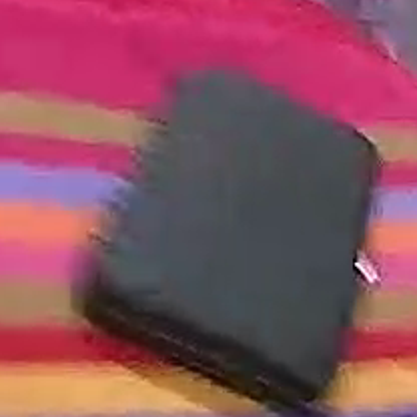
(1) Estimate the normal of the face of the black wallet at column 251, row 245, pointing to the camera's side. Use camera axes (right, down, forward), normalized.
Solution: [0.36, -0.76, -0.53]
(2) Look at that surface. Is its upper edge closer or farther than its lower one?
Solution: farther
